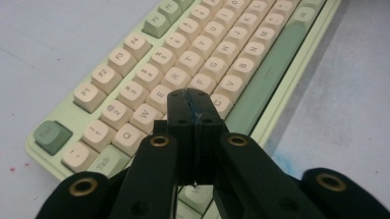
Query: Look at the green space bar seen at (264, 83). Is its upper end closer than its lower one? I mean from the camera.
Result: No.
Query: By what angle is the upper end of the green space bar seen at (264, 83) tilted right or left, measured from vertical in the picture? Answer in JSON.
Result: {"direction": "right", "degrees": 31}
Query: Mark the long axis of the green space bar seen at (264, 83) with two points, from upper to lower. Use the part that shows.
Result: (299, 24) and (234, 133)
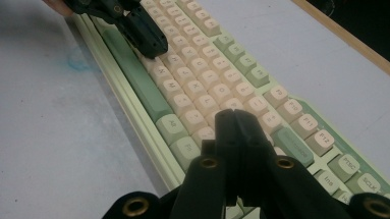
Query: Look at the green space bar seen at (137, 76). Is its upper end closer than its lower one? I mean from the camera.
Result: No.
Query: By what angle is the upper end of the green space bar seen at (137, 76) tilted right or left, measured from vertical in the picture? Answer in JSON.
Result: {"direction": "left", "degrees": 32}
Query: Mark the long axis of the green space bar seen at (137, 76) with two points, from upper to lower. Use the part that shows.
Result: (107, 29) and (163, 117)
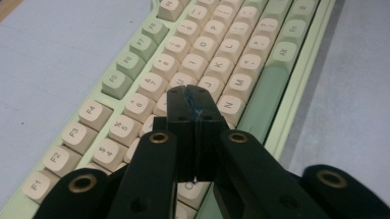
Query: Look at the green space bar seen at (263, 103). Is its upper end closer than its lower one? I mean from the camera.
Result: No.
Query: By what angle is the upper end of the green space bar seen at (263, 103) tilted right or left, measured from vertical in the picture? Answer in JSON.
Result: {"direction": "right", "degrees": 22}
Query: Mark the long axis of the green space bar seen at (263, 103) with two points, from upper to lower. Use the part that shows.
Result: (278, 66) and (249, 138)
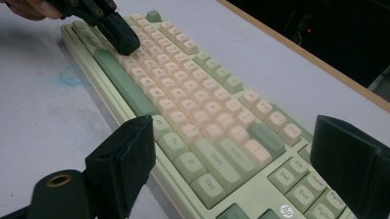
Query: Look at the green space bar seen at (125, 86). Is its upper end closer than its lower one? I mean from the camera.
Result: No.
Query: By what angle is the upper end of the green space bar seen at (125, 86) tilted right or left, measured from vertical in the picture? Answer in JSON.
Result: {"direction": "left", "degrees": 37}
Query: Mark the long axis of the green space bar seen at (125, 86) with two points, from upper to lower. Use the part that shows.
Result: (97, 48) and (150, 119)
